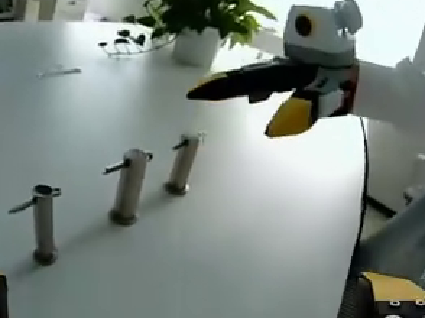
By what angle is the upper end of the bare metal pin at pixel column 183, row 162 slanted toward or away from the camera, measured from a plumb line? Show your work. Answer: Ends: upper column 193, row 130; lower column 174, row 194
Axis, lower to upper (right, down, forward): x=0.29, y=-0.85, z=-0.44
Up: x=0.31, y=-0.84, z=-0.46
Result: Away by 1°.
